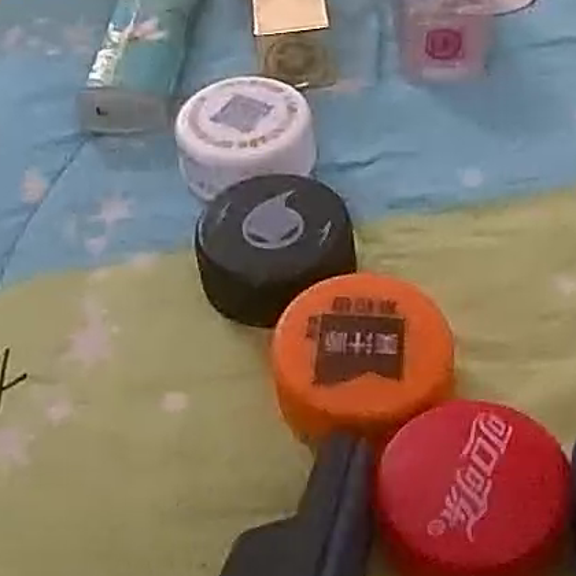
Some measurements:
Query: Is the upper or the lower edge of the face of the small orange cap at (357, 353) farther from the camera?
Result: Upper.
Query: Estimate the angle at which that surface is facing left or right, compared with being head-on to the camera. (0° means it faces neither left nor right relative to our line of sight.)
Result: 2° left.
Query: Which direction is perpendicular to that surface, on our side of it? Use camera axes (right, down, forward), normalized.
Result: x=-0.09, y=-0.61, z=-0.78
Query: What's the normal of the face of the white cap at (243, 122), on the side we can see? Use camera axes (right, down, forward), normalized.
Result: x=-0.09, y=-0.64, z=-0.76
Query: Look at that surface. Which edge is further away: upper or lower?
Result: Upper.
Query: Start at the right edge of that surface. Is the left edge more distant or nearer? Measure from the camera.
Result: More distant.
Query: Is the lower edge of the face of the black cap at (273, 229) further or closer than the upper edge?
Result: Closer.
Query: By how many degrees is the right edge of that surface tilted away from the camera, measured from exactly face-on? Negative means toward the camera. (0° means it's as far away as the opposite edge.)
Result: -7
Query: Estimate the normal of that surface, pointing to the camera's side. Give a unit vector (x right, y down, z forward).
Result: x=-0.08, y=-0.63, z=-0.77
